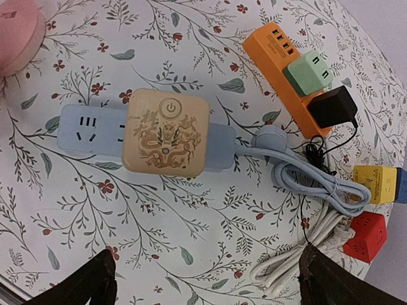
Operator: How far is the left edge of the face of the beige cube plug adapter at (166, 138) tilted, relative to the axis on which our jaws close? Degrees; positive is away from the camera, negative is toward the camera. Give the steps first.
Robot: Normal (right, down, forward): (0.27, -0.01, -0.96)
Line between the fingertips: (1.00, -0.02, -0.01)
Result: -16
